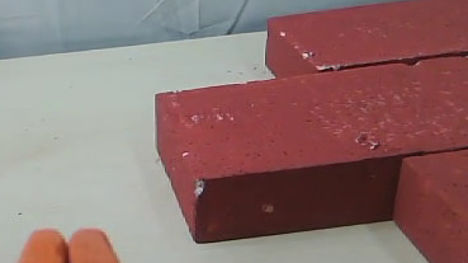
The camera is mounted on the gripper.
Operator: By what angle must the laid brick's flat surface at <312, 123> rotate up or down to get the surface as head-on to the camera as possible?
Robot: Turn it 60° down.
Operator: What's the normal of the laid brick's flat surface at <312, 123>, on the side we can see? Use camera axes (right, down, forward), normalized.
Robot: x=0.03, y=-0.86, z=-0.51
